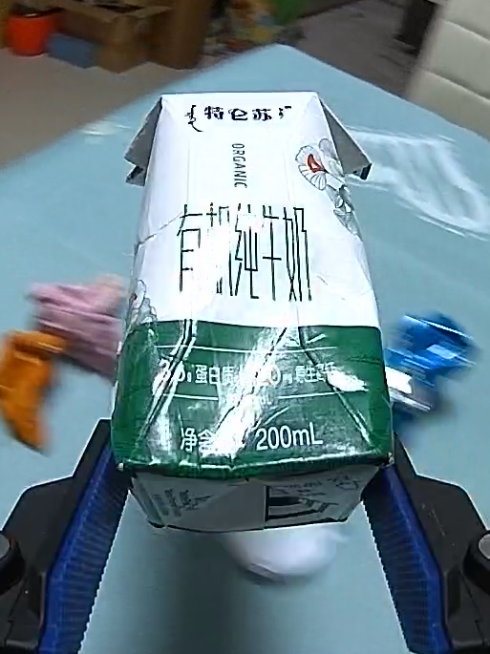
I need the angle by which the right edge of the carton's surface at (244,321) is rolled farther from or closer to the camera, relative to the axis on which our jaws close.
3 degrees farther from the camera

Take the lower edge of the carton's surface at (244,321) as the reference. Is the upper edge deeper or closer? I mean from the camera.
Deeper

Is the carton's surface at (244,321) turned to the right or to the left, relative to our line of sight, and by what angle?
4 degrees to the right

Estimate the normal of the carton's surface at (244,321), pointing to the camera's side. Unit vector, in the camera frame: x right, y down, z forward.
x=0.06, y=-0.51, z=-0.86

